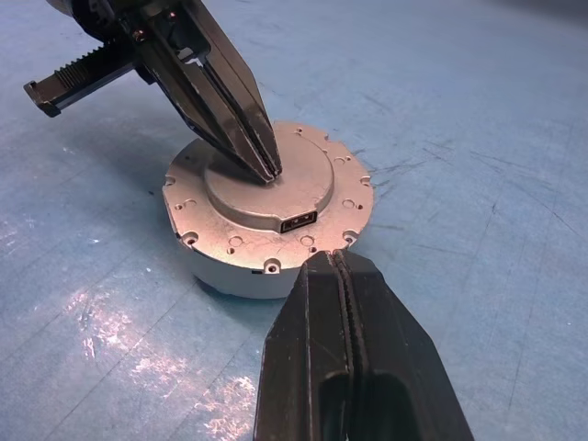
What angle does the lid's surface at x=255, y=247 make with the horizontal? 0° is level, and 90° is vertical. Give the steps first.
Normal (right, down, forward): x=0.08, y=-0.62, z=-0.78
Up: x=0.09, y=-0.62, z=-0.78
Result: 1 degree.
